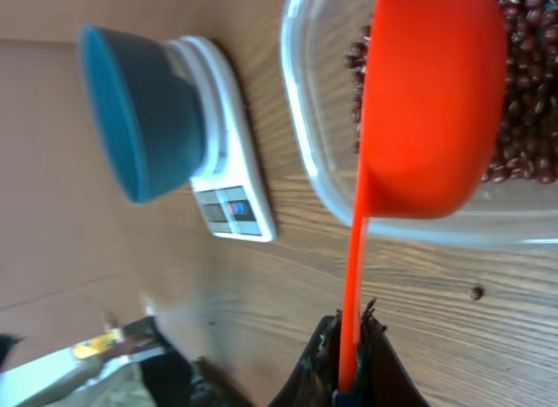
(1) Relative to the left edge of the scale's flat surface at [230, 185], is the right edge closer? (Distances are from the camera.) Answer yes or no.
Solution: Yes
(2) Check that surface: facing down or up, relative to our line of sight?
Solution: Down
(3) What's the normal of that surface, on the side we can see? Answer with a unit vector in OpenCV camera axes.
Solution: x=-0.81, y=0.34, z=-0.48
